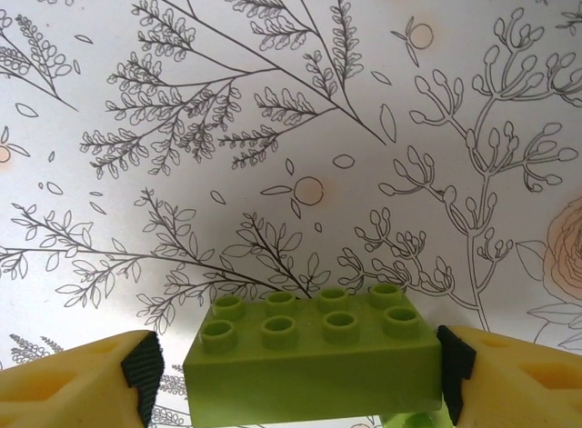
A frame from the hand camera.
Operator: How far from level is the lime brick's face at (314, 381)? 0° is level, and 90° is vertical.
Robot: 1°
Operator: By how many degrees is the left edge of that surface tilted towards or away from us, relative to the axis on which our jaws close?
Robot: 2° towards
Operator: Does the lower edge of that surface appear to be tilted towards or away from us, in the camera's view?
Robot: away
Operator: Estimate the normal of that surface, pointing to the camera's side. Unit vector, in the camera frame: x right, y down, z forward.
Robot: [0.02, 0.19, -0.98]
